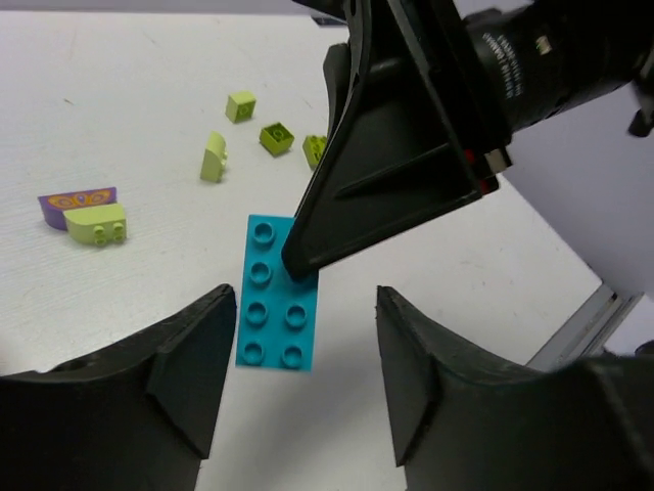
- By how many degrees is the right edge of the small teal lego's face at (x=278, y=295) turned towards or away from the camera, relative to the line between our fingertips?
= 5° away
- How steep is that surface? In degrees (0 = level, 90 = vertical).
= 31°
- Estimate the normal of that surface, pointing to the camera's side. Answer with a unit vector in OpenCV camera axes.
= x=0.10, y=-0.13, z=-0.99
